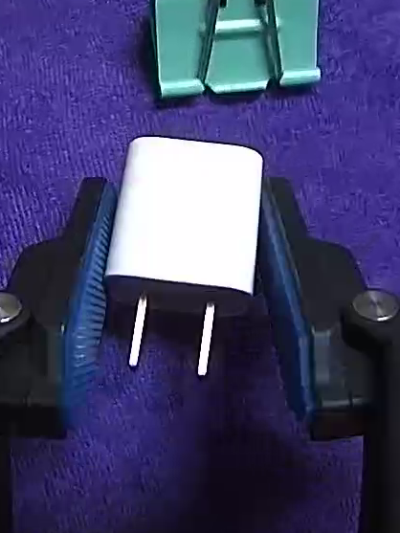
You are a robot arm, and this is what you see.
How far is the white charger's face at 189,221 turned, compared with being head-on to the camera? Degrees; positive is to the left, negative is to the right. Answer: -5
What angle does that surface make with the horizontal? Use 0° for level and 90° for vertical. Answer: 1 degree
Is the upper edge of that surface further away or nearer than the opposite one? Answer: further away
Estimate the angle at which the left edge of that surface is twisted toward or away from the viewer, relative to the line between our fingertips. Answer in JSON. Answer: {"direction": "toward", "degrees": 4}
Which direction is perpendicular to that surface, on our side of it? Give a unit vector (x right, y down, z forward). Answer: [0.11, -0.21, -0.97]
